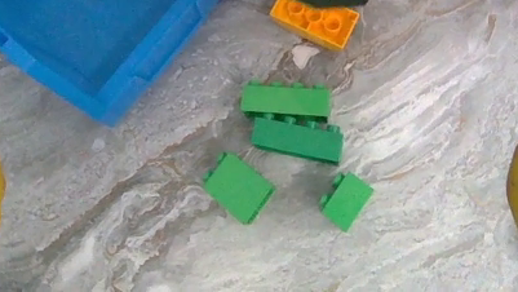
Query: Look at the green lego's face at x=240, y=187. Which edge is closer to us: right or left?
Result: right
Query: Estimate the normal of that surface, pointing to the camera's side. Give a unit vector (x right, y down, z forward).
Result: (-0.12, -0.11, -0.99)
